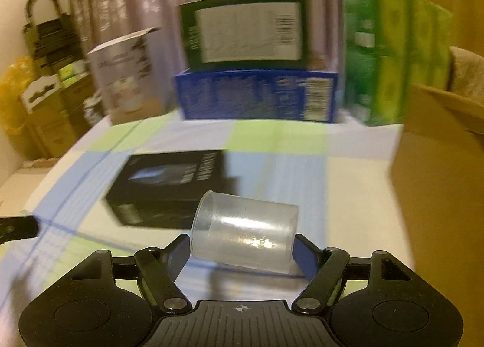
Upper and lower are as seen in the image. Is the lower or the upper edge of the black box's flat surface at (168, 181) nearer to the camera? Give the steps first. Normal (right, down, forward): (-0.09, -0.74, -0.66)
Result: lower
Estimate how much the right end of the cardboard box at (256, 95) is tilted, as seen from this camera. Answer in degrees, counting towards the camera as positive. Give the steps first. Ends: right (337, 101); left (175, 96)
Axis, left to right (right, down, forward): (0.98, 0.08, -0.19)
Result: 9
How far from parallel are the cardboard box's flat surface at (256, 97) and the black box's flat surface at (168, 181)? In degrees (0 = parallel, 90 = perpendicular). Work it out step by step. Normal (right, down, forward): (-0.20, 0.62, -0.76)
Other normal: (-0.09, -0.74, -0.66)
Result: 86 degrees
